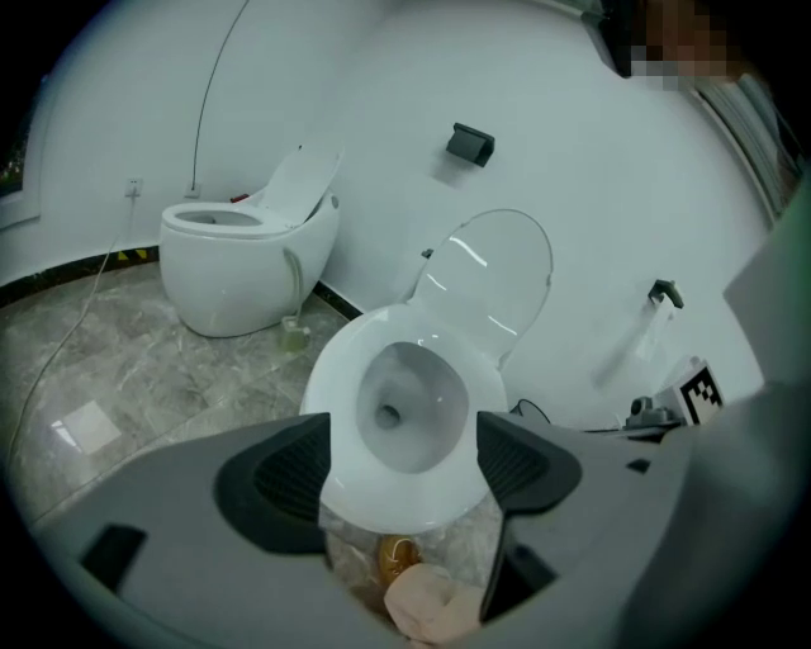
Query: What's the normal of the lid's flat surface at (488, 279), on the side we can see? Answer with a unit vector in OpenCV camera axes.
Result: [-0.26, 0.05, -0.97]
